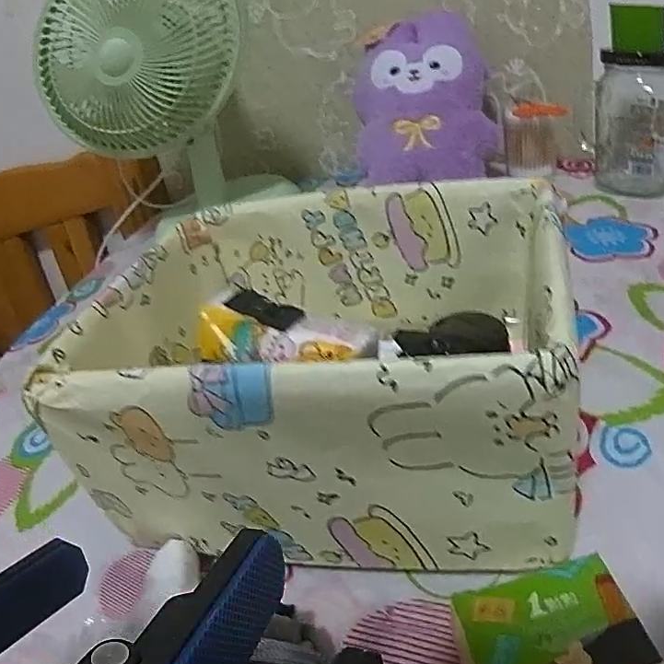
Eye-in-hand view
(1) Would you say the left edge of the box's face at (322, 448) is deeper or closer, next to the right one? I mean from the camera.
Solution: deeper
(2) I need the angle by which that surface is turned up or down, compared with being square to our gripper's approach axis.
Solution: 23° down
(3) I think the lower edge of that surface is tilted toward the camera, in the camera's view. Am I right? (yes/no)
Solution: no
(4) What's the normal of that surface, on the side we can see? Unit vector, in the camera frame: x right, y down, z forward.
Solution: [-0.24, 0.55, -0.80]
